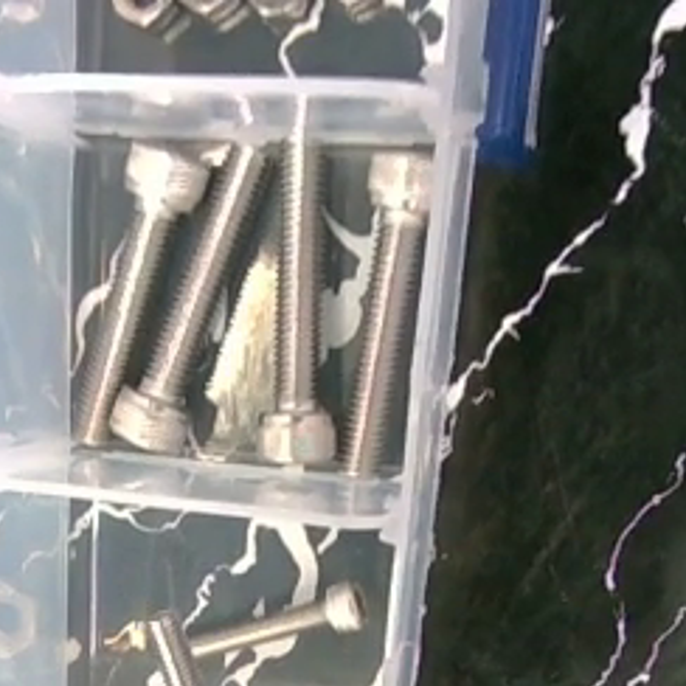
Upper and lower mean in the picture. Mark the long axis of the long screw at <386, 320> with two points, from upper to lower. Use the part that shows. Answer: <411, 152> and <363, 475>
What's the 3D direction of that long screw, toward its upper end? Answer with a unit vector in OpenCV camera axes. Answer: [0.13, -0.99, -0.07]
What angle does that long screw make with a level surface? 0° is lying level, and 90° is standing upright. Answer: 2°.
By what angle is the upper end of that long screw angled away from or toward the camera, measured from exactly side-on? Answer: Toward by 3°.
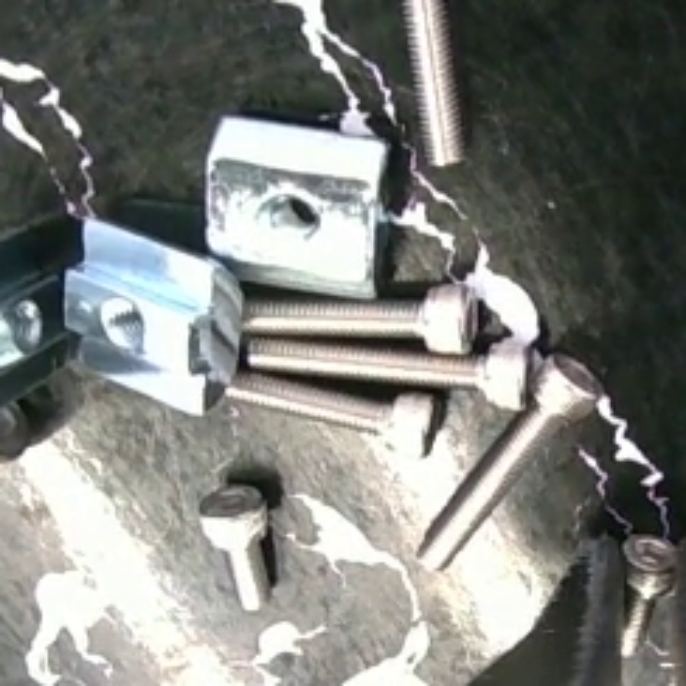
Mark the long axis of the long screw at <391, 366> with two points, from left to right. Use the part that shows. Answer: <243, 352> and <531, 379>
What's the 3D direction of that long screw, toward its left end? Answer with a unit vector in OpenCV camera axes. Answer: [-0.95, -0.08, 0.32]
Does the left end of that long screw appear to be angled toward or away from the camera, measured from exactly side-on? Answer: Away.
